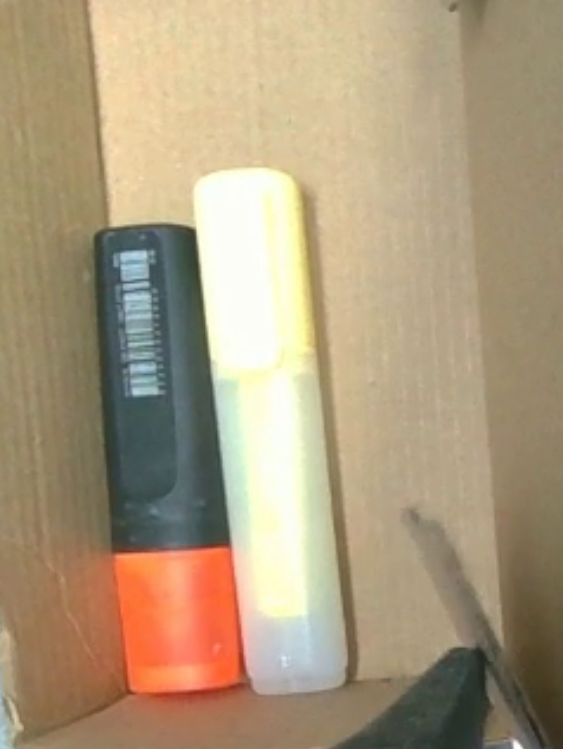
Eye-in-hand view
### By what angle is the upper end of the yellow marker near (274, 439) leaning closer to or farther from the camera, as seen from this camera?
farther by 6°

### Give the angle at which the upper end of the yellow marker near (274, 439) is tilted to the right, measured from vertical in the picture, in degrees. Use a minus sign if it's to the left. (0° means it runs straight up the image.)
-6

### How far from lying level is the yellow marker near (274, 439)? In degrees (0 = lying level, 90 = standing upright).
7°

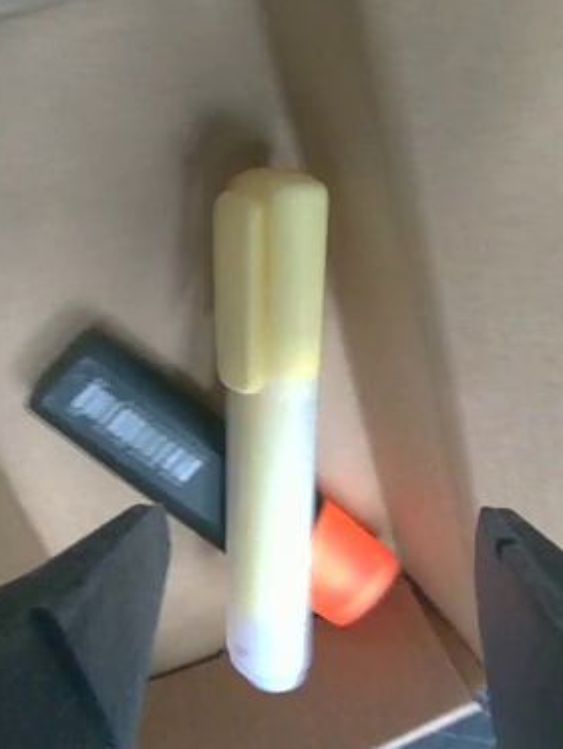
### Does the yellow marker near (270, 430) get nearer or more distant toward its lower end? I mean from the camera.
more distant

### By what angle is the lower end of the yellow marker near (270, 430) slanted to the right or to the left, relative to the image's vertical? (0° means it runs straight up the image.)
0°

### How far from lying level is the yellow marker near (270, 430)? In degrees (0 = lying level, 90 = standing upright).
4°

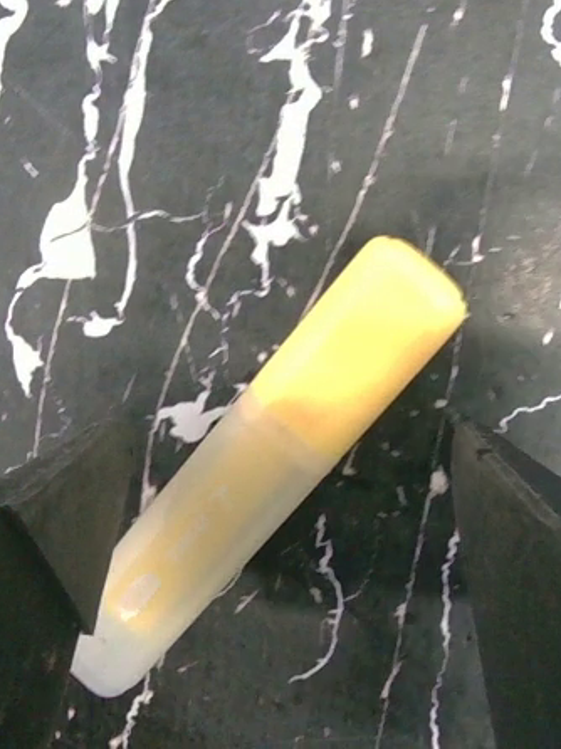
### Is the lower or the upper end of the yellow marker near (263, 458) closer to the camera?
upper

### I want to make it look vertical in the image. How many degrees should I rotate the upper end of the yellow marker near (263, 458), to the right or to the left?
turn it left by 39°

